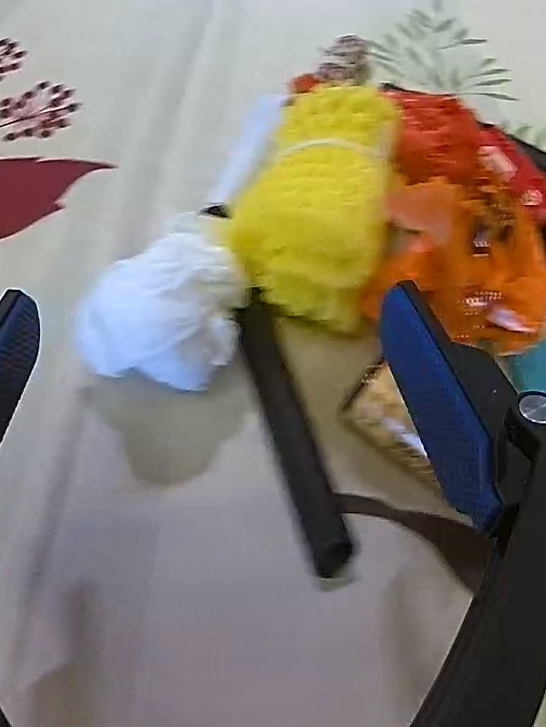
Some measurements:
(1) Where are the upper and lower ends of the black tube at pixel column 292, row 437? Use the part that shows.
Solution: column 244, row 296 and column 339, row 574
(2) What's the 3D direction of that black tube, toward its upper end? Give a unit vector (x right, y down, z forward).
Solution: [-0.30, -0.87, 0.40]
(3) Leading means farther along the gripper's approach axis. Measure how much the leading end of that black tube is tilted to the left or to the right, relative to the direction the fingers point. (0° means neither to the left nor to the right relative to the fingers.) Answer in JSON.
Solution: {"direction": "left", "degrees": 15}
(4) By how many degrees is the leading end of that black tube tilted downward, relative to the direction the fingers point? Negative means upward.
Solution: -27
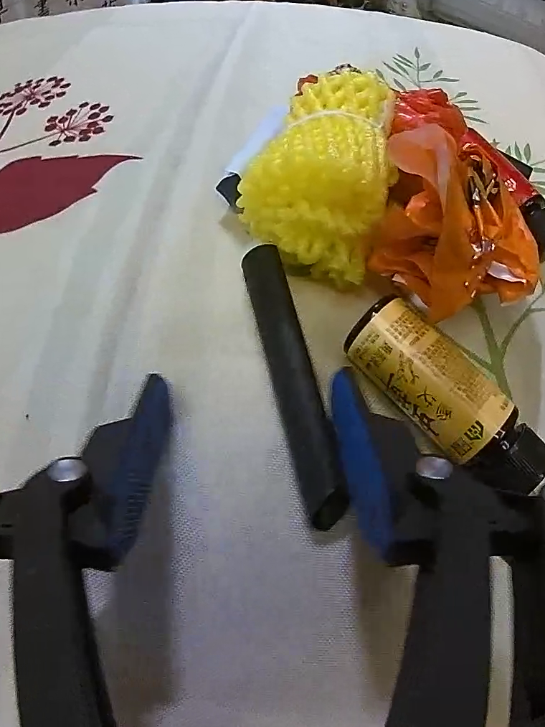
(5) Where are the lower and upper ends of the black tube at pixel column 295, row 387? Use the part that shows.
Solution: column 333, row 527 and column 256, row 246
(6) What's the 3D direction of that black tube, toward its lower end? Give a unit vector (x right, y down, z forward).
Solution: [0.22, 0.86, -0.46]
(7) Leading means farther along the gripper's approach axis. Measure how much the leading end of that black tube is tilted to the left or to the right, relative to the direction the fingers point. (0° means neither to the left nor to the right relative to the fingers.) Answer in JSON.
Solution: {"direction": "left", "degrees": 13}
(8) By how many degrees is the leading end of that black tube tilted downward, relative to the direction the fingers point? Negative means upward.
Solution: -35
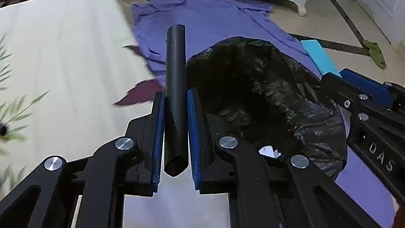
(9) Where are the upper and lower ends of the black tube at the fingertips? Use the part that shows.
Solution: column 176, row 25 and column 176, row 176
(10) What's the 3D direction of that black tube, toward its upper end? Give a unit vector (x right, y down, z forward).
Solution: [-0.06, -0.90, 0.43]
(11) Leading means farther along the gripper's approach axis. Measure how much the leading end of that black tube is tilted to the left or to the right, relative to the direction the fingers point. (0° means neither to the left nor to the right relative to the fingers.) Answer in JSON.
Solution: {"direction": "right", "degrees": 1}
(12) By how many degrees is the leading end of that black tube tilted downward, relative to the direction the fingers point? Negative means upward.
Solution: -31
